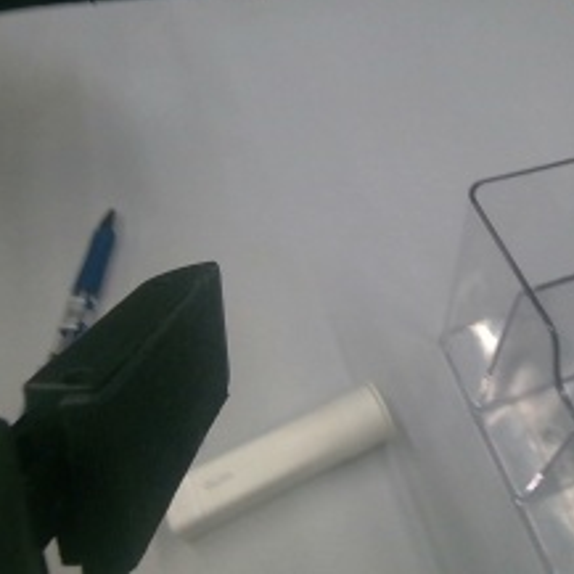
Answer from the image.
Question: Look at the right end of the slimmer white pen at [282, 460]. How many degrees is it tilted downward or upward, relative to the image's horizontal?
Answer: 26° up

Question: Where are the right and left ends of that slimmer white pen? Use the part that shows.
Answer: [386, 408] and [166, 517]

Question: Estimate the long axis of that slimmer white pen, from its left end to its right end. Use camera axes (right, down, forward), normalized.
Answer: x=0.92, y=-0.37, z=0.13

